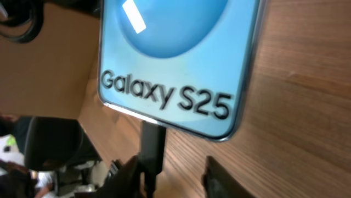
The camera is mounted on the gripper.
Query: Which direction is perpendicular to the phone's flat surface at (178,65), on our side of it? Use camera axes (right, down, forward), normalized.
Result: (-0.47, 0.11, -0.88)
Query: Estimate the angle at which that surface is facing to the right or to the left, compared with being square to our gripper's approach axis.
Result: 29 deg left
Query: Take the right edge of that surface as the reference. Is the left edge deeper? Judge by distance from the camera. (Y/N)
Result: Y
